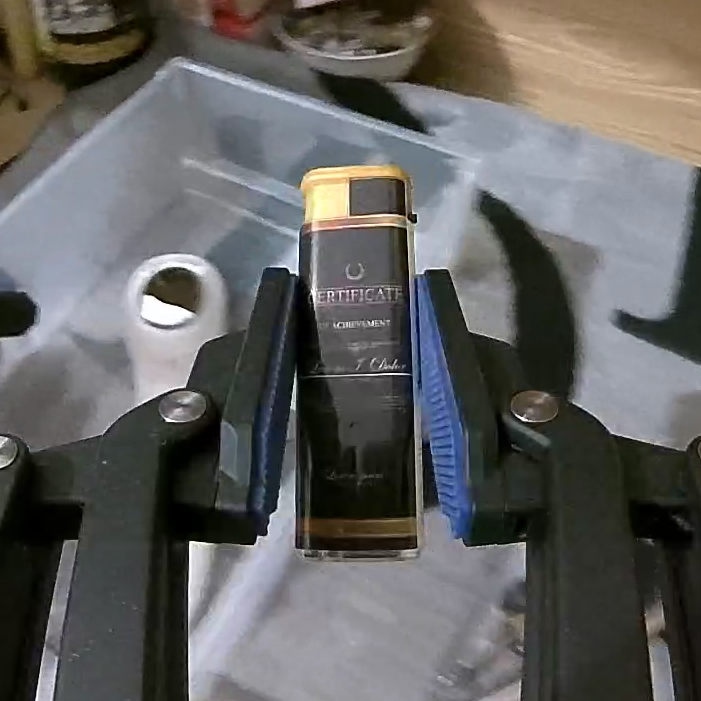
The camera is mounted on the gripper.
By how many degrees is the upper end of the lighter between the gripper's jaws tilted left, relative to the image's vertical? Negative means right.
0
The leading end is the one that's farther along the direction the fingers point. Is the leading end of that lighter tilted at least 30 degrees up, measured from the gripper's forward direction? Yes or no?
Yes
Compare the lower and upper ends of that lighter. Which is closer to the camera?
Lower
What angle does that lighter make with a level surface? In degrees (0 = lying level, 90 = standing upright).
20 degrees
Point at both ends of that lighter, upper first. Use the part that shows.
(352, 166) and (355, 560)
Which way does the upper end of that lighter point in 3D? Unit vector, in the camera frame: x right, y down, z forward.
(-0.01, -0.98, 0.19)
